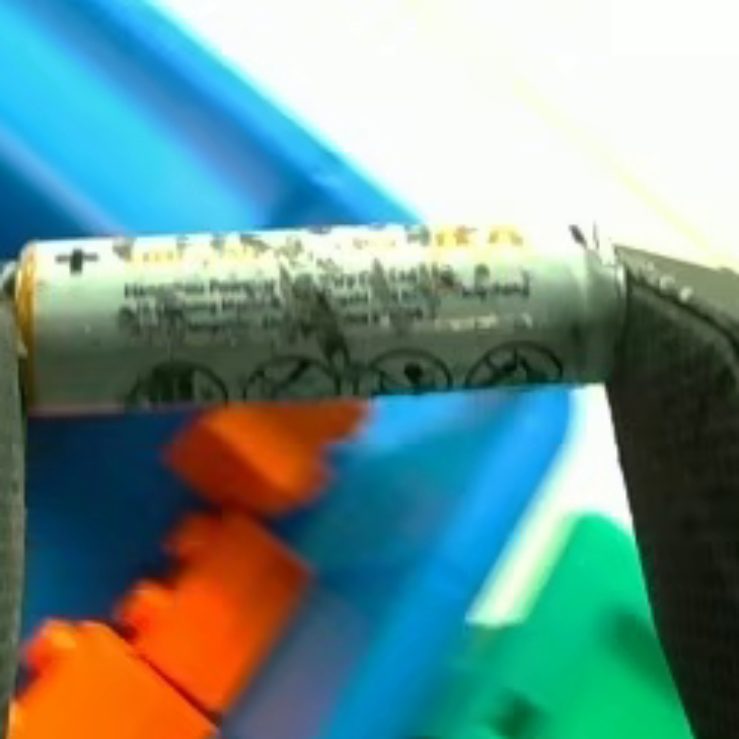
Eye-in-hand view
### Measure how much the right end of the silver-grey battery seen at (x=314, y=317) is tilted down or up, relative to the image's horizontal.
up by 2 degrees

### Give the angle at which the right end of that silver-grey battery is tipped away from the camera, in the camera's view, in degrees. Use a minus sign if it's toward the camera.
5

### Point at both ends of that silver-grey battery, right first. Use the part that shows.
(x=622, y=306) and (x=17, y=327)

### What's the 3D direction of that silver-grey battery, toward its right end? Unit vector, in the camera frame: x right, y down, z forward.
(0.99, -0.04, 0.12)

